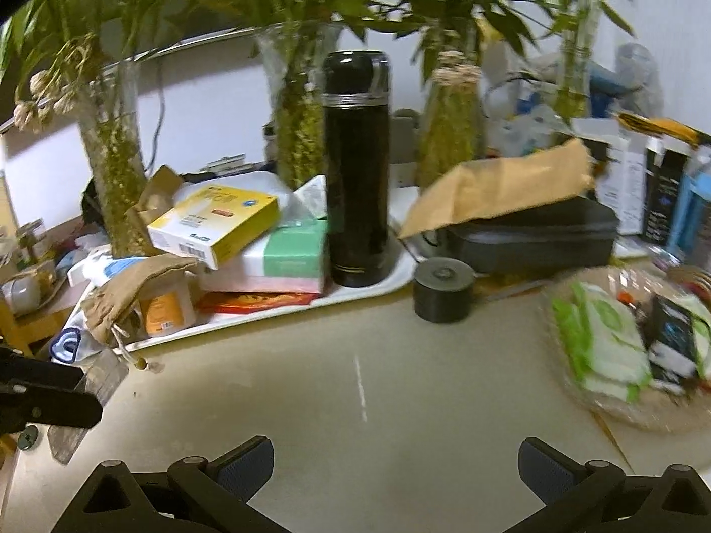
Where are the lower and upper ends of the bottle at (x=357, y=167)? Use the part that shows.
(x=360, y=286) and (x=356, y=51)

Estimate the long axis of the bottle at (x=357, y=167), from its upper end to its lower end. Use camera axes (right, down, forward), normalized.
x=0.04, y=0.87, z=0.49

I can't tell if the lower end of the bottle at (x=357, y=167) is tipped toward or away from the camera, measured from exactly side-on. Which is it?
away

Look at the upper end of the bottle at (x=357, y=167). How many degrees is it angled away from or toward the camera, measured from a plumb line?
0 degrees

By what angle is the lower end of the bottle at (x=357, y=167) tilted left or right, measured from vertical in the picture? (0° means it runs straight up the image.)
1 degree right

